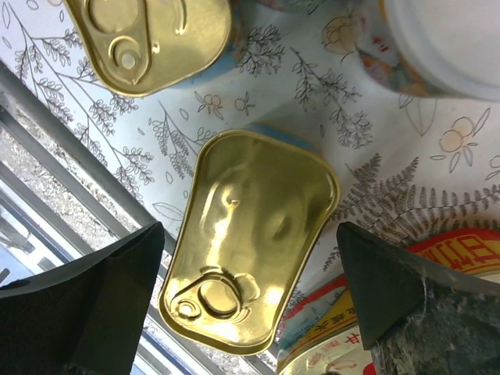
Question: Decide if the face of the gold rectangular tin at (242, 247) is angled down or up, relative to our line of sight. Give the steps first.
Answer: Normal (right, down, forward): [-0.10, 0.29, -0.95]
Result: down

